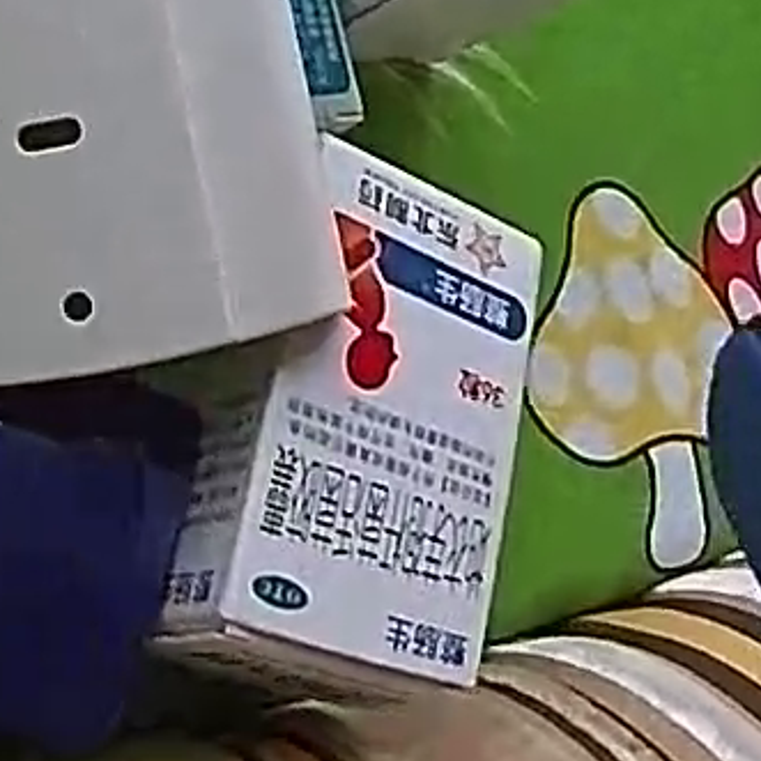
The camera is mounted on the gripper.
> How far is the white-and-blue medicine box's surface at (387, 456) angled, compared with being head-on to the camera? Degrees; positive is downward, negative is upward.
-9
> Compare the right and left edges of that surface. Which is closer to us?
Left
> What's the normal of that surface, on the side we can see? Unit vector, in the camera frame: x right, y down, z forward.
x=0.62, y=-0.17, z=-0.76
